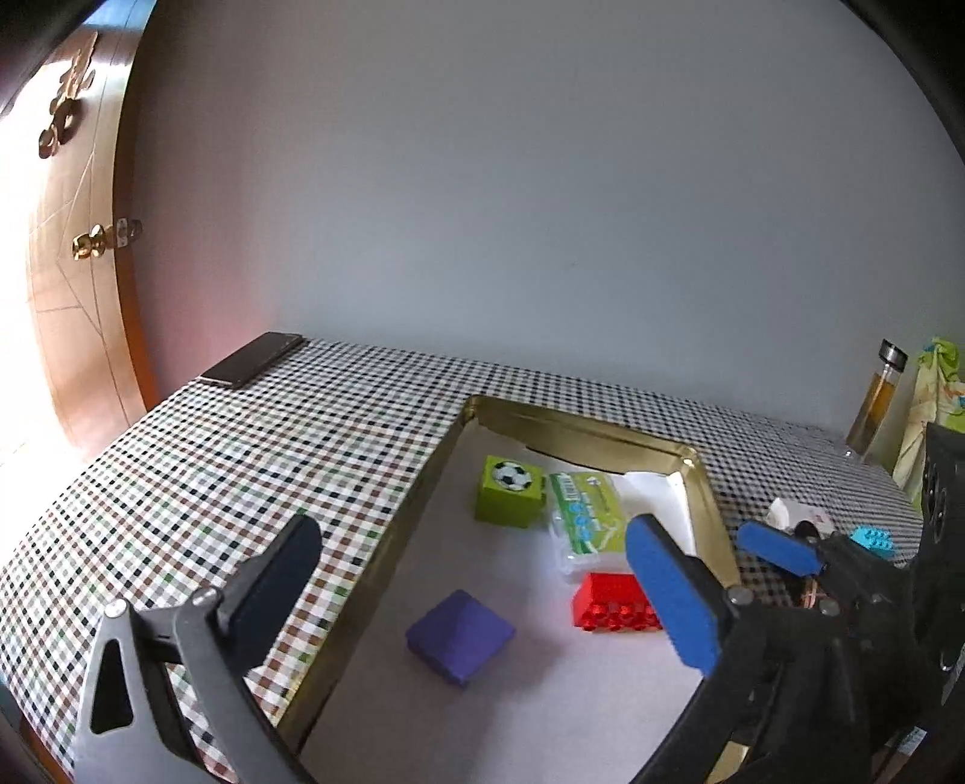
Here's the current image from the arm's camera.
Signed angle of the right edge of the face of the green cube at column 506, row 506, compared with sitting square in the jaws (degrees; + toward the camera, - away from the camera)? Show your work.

Normal (right, down, forward): (-0.11, 0.46, -0.88)
Line between the fingertips: (1.00, 0.01, 0.04)
Result: 9

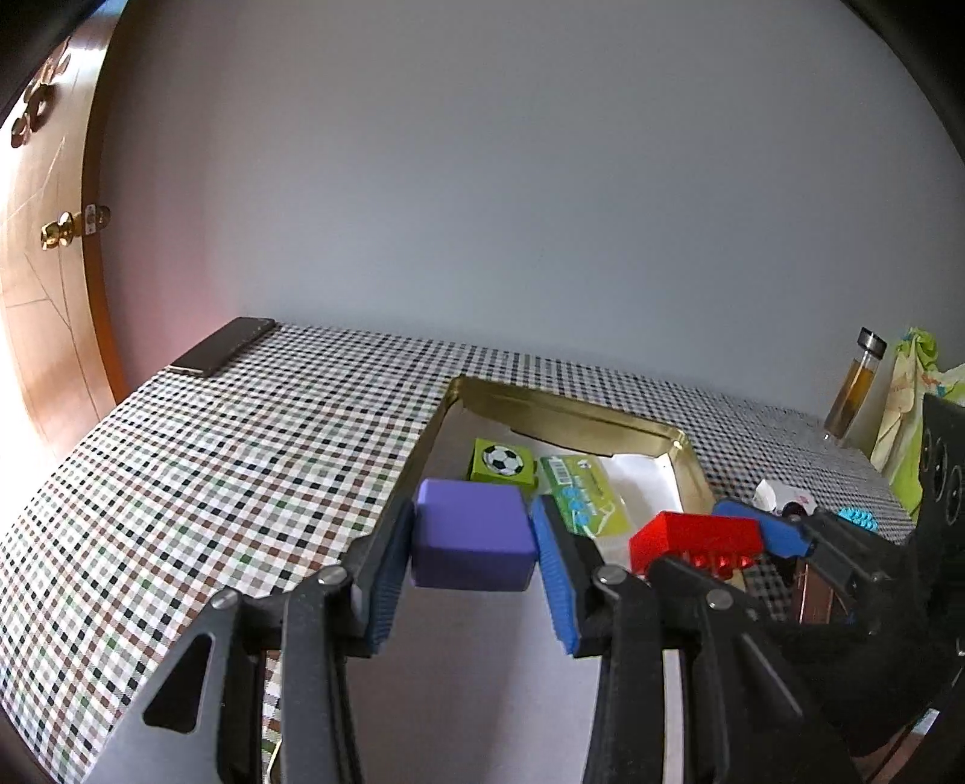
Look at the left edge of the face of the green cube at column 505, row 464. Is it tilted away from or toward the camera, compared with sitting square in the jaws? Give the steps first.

Normal (right, down, forward): (0.24, -0.81, -0.53)
Line between the fingertips: (1.00, 0.01, 0.04)
Result: Toward

